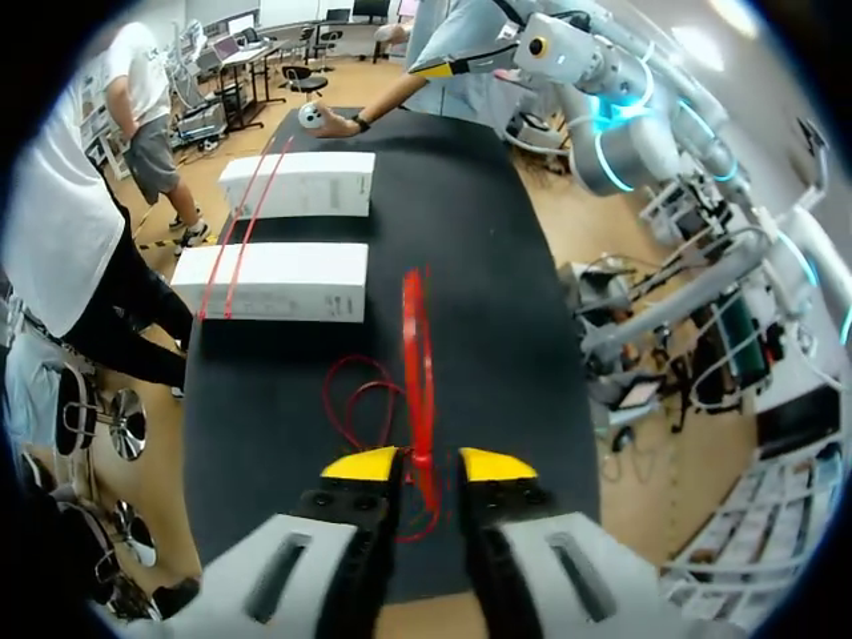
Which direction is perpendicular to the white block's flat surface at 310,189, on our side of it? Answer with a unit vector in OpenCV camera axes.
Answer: (0.08, 0.91, -0.41)
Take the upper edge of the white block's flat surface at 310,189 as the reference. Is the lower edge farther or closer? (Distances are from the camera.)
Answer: Farther.
